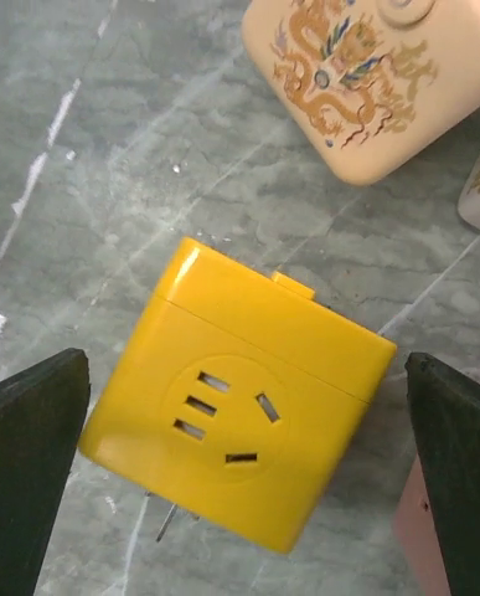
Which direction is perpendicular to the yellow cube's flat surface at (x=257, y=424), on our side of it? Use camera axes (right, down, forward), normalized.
(-0.04, 0.04, -1.00)
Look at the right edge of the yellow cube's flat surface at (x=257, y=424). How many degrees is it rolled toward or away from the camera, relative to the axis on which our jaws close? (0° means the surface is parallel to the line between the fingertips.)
away by 1 degree
